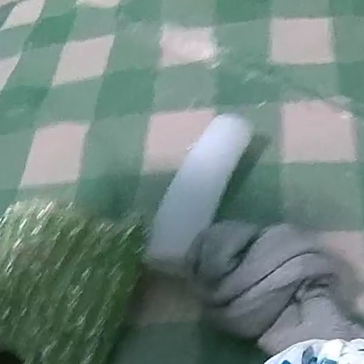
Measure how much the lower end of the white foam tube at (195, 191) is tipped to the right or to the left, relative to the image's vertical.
left by 27 degrees
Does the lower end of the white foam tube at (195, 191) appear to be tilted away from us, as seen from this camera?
nope
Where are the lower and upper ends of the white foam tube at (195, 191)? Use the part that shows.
(157, 270) and (237, 114)
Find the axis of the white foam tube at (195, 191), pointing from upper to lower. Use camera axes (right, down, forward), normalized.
(-0.40, 0.80, -0.45)
